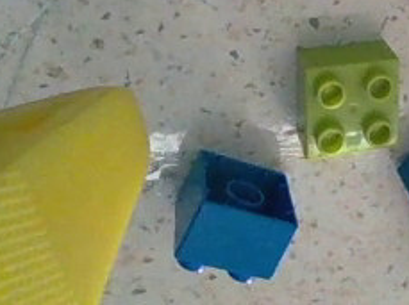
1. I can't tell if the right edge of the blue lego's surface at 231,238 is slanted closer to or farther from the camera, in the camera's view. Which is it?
Farther from the camera.
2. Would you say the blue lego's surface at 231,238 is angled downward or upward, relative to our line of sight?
Downward.
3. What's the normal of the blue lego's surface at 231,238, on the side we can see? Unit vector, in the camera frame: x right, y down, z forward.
(0.07, 0.47, -0.88)
